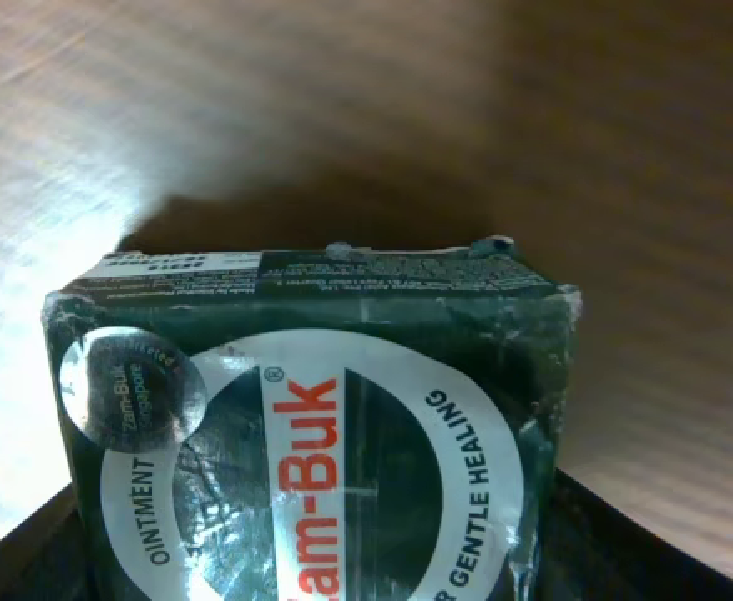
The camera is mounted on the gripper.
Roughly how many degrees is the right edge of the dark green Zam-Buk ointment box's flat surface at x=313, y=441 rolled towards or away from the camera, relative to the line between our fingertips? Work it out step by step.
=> Normal (right, down, forward): x=0.09, y=0.28, z=-0.96
Line between the fingertips: x=0.99, y=0.01, z=0.13
Result: Towards the camera by 2 degrees.
